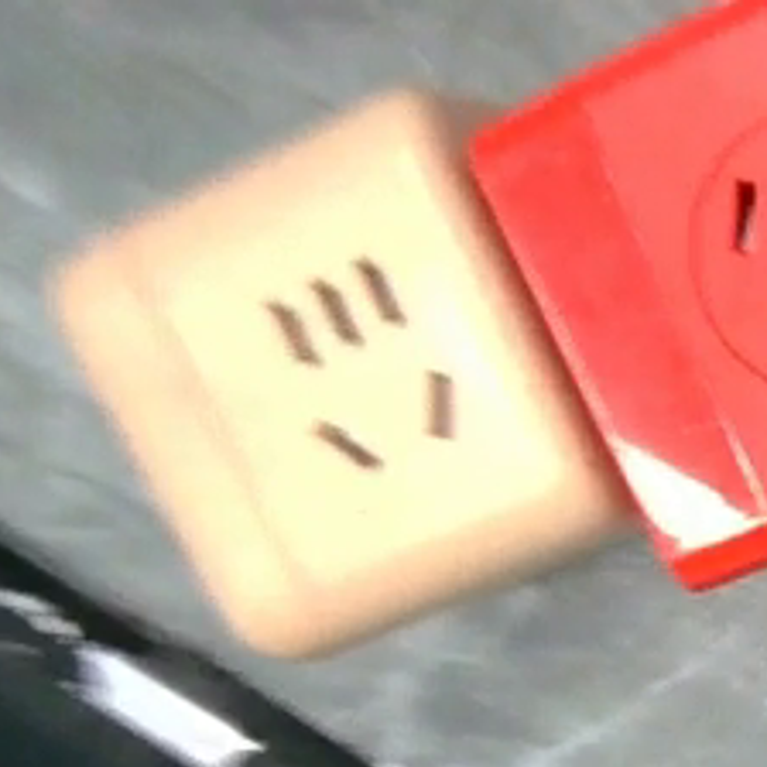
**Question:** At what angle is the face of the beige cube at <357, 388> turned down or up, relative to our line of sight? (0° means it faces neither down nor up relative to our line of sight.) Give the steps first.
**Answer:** Normal (right, down, forward): [-0.51, 0.07, -0.86]
Result: 5° down

